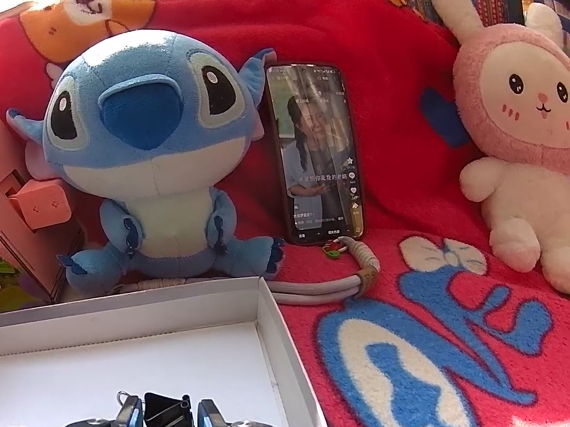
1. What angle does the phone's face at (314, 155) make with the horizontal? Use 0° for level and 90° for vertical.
67°.
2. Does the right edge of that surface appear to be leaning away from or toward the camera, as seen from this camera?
Away from the camera.
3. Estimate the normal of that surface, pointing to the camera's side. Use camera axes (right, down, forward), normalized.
(0.28, 0.04, -0.96)
